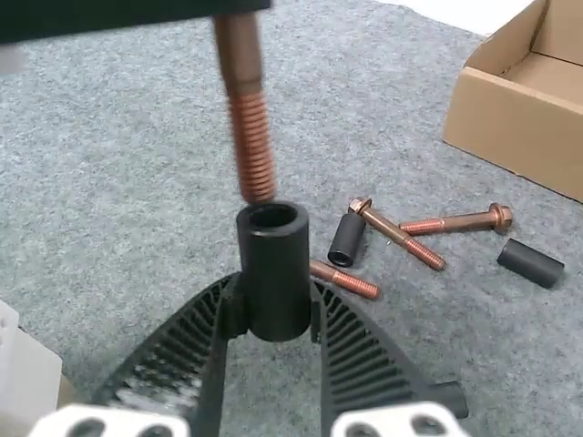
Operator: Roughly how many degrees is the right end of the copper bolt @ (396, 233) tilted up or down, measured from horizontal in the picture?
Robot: Down by 37°
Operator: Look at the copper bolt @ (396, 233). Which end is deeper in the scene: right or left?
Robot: Left
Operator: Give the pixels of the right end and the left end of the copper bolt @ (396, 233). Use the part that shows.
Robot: (443, 269) and (351, 200)
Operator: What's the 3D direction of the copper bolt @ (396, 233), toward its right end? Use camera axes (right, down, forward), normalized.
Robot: [0.70, 0.59, -0.40]
